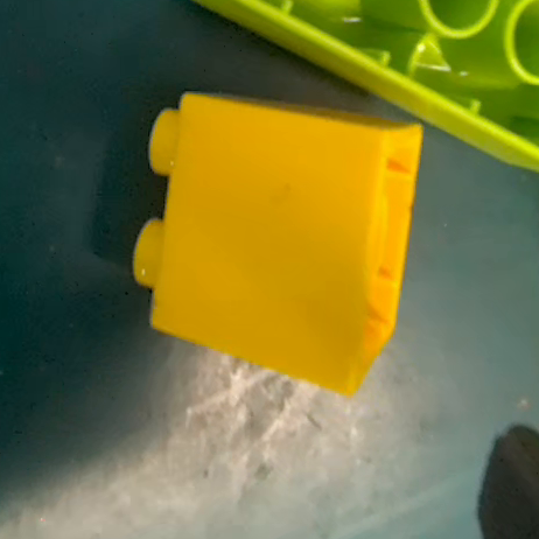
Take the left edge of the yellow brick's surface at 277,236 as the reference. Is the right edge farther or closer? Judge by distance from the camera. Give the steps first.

Normal (right, down, forward): (-0.24, 0.20, -0.95)
Result: Closer.

